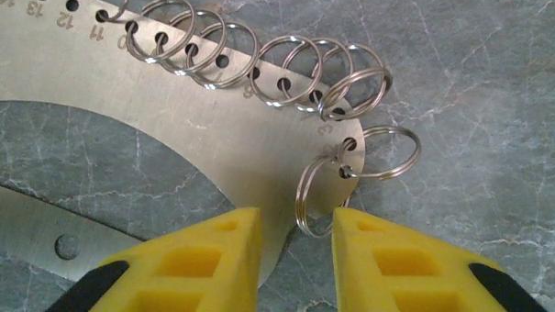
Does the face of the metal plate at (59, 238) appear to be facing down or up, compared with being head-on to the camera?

down

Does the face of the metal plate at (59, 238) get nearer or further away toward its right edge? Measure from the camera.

nearer

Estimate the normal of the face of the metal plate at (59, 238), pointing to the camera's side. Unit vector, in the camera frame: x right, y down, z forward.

x=-0.08, y=0.15, z=-0.99

